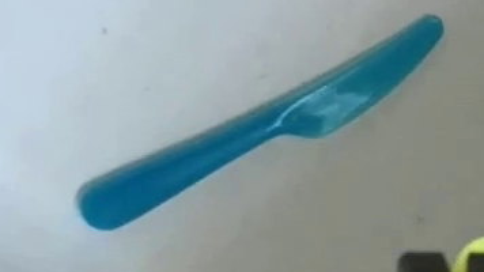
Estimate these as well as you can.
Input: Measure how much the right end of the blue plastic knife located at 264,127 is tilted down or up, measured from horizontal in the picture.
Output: 25 degrees up
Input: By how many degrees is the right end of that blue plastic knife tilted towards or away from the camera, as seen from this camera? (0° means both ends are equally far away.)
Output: 2 degrees towards the camera
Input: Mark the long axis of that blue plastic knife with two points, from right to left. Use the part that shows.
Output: 451,40 and 81,213
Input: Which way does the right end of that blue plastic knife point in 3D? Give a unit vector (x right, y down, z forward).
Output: x=0.91, y=-0.42, z=-0.05
